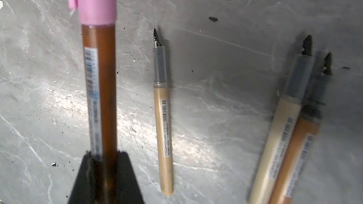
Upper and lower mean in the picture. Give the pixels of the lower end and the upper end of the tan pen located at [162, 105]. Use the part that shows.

[167, 195] and [157, 29]

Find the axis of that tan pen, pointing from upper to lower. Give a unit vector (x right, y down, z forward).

x=0.02, y=0.97, z=0.24

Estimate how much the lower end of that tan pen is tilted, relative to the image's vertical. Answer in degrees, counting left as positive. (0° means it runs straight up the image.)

-4

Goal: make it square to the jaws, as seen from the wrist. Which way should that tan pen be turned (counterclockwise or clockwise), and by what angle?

Turn it 4° clockwise

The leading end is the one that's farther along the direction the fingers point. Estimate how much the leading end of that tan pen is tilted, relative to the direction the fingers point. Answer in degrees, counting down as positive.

-62

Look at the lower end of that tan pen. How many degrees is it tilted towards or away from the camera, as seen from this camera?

16° away from the camera

